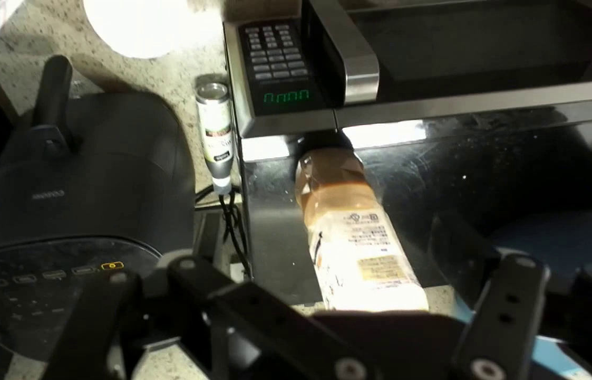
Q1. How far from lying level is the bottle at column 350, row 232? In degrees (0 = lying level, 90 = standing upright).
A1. 87°

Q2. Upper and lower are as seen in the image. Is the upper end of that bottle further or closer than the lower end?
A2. Further

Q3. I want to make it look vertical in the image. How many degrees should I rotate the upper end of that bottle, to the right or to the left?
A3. Turn it to the right by 22°

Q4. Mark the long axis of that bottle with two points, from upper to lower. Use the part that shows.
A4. column 316, row 148 and column 386, row 324

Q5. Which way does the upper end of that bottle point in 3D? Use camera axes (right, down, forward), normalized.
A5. x=-0.21, y=-0.70, z=0.68

